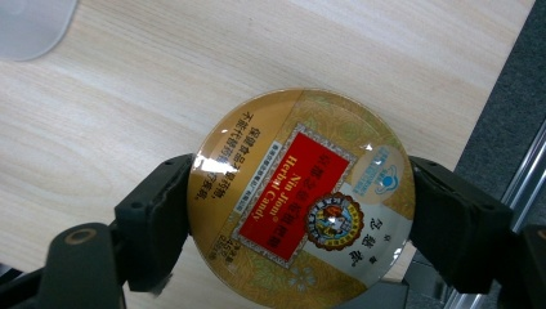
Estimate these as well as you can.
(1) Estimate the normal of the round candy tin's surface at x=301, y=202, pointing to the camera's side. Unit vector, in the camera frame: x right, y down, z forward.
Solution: x=0.02, y=0.08, z=-1.00
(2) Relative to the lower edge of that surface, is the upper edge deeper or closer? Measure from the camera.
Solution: Closer
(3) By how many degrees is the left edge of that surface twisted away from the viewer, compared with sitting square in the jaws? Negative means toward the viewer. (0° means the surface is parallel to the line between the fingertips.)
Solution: -1
